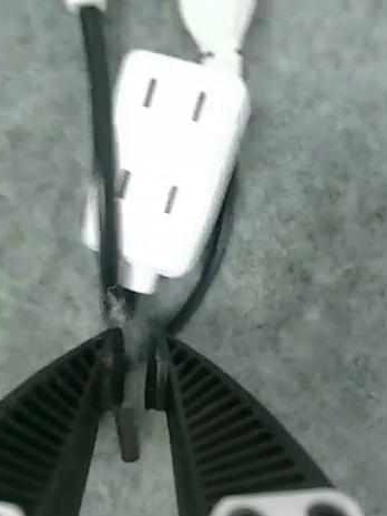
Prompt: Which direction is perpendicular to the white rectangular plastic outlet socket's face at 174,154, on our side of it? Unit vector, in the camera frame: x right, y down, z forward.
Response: x=0.03, y=0.07, z=-1.00

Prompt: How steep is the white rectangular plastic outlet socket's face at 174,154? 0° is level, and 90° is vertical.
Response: 17°

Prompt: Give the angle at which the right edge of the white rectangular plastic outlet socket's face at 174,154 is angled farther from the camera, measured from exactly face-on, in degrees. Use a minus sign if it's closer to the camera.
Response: 0

